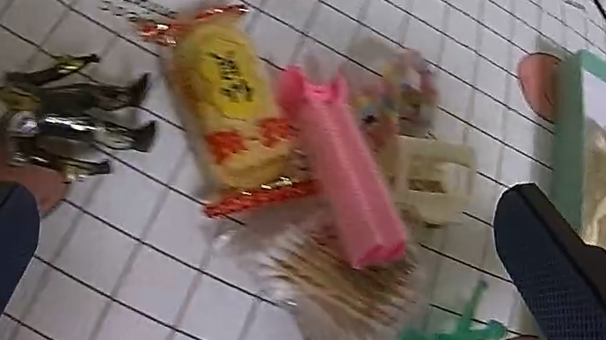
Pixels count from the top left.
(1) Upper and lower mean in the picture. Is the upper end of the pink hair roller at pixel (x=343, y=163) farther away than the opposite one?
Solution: yes
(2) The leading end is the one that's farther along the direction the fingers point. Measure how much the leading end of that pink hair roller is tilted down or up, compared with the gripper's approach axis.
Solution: up by 24°
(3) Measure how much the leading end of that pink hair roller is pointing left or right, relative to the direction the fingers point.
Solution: left by 14°
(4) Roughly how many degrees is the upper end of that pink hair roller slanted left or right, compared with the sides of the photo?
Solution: left by 22°
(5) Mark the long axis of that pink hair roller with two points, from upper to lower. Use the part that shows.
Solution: (x=301, y=61) and (x=384, y=265)
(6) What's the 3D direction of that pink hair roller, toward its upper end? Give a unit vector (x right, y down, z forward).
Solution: x=-0.27, y=-0.79, z=0.55
